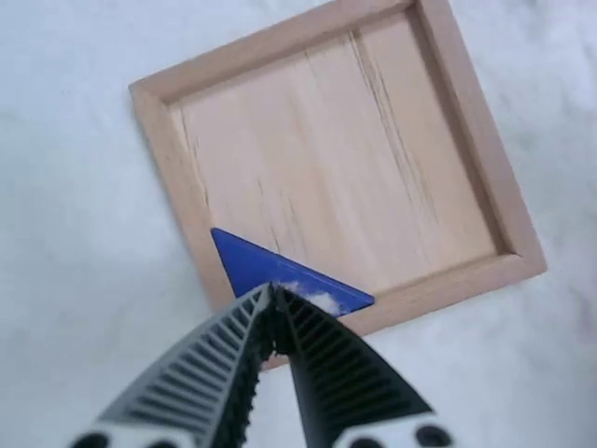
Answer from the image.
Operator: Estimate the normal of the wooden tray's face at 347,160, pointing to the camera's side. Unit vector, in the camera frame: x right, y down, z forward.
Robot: (-0.05, 0.08, -1.00)
